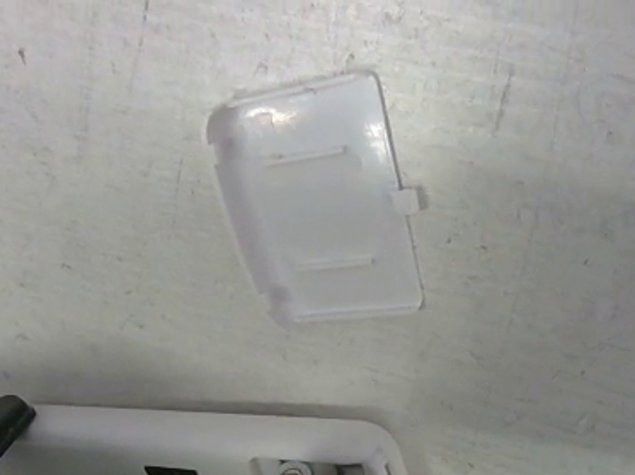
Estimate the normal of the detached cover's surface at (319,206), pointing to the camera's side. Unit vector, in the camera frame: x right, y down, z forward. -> [-0.34, 0.40, -0.85]
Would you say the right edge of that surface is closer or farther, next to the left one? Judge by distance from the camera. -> Closer.
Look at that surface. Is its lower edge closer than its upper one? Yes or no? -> No.
